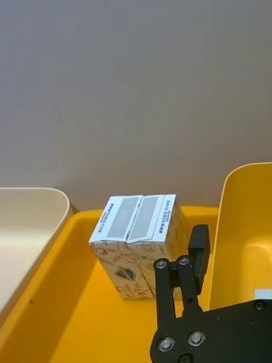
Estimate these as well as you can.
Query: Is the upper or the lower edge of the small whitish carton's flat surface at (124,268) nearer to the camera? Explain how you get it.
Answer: Normal (right, down, forward): (-0.30, 0.65, -0.70)
Result: Upper
